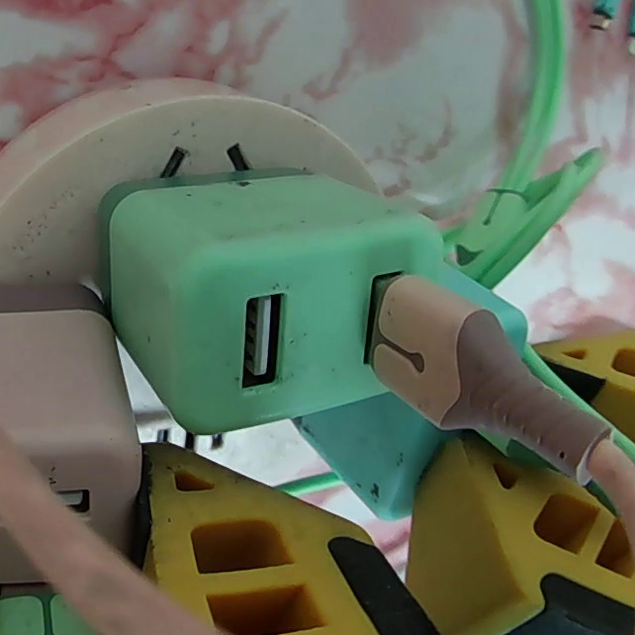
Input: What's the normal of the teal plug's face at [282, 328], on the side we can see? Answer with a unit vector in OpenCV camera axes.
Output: [0.48, 0.34, -0.81]
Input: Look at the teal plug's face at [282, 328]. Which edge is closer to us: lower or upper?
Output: upper
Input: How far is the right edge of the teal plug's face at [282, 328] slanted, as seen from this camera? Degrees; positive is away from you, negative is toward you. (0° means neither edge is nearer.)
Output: 28
